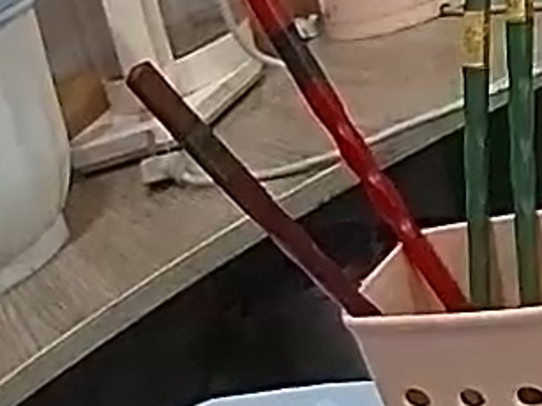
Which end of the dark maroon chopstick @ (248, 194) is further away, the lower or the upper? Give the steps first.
Ends: upper (132, 66); lower (370, 320)
Axis, lower to upper (right, down, forward): (-0.67, -0.67, -0.32)
Result: Lower
